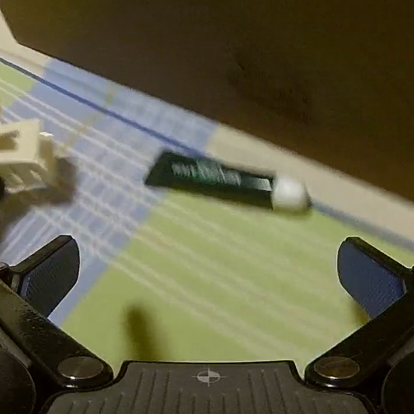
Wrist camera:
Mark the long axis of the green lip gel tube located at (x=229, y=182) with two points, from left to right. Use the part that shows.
(x=148, y=163) and (x=310, y=200)

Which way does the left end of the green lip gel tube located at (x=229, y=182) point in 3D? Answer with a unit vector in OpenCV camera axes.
[-0.89, -0.24, 0.39]

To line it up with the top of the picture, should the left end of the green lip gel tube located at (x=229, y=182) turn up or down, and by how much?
Turn it down by 13 degrees.

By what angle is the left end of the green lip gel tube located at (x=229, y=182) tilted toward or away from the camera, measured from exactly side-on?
Away from the camera by 22 degrees.

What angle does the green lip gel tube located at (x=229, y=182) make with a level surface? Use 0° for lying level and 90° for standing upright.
5 degrees.

